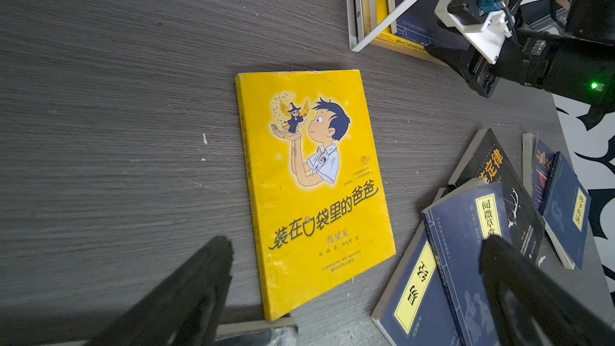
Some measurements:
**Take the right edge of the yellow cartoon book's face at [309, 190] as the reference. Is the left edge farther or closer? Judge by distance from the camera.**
Closer

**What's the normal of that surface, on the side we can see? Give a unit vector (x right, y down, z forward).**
(0.35, -0.05, -0.94)

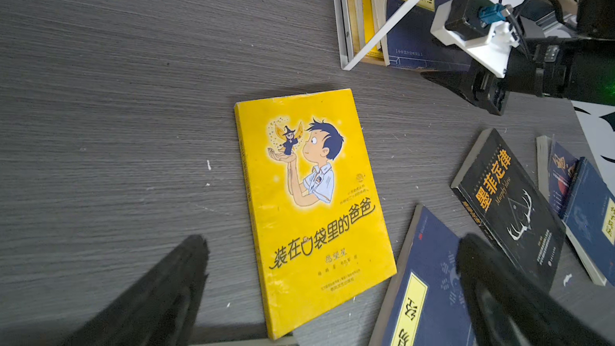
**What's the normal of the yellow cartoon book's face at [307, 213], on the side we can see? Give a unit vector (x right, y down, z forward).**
(0.32, -0.10, -0.94)

